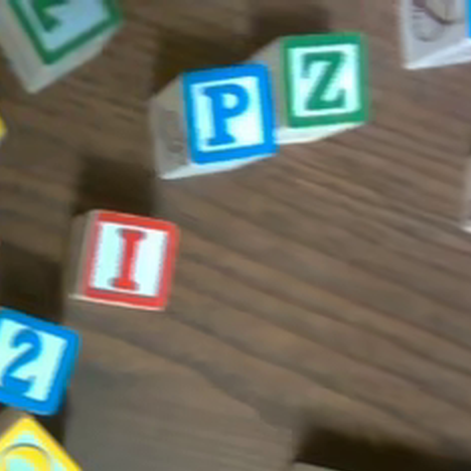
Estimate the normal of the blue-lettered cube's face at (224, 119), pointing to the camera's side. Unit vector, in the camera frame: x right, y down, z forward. [0.43, -0.07, -0.90]
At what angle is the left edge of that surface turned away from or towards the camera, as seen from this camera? towards the camera by 24 degrees
